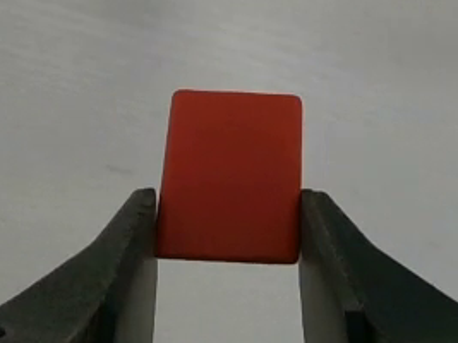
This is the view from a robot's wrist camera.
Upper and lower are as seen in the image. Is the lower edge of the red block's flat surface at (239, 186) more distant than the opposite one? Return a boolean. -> false
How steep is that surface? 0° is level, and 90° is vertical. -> 51°
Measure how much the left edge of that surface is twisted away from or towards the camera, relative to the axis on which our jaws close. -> 6° towards
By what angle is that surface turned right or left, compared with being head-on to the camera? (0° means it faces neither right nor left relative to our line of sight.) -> 6° right
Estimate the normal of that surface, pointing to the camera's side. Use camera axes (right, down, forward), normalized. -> (0.08, -0.33, -0.94)
